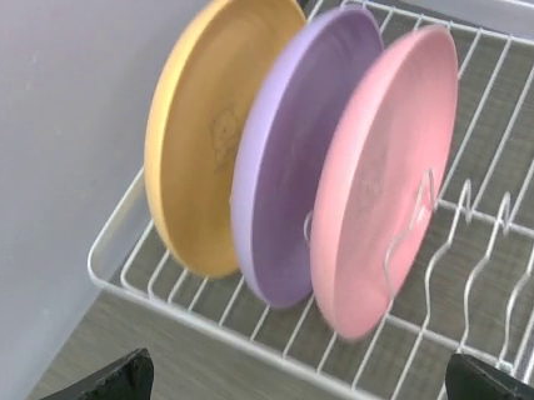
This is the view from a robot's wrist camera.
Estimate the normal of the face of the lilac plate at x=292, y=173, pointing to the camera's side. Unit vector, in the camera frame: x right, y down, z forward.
[0.87, 0.21, -0.45]
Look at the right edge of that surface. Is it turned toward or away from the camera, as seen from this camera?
Away from the camera.
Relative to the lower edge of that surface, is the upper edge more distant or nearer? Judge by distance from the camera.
Nearer.
